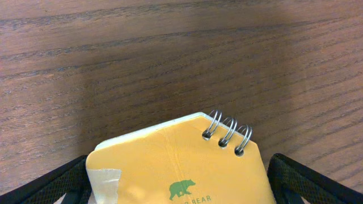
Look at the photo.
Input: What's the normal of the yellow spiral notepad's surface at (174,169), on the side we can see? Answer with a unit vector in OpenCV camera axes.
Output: [0.07, -0.10, -0.99]
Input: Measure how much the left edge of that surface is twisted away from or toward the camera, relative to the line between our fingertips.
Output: Toward the camera by 4°.
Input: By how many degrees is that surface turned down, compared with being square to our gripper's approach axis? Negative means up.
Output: -30
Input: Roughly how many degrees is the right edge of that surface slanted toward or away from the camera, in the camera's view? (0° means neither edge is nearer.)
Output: Away from the camera by 2°.
